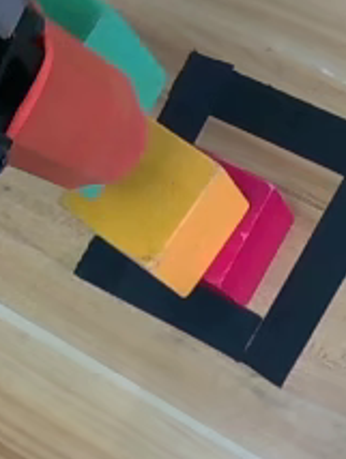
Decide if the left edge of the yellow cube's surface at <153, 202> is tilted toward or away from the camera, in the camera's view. Away
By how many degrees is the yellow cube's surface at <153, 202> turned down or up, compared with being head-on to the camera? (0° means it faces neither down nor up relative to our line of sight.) Up by 15 deg
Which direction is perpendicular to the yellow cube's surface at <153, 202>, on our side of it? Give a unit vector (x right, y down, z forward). [-0.30, -0.22, -0.93]
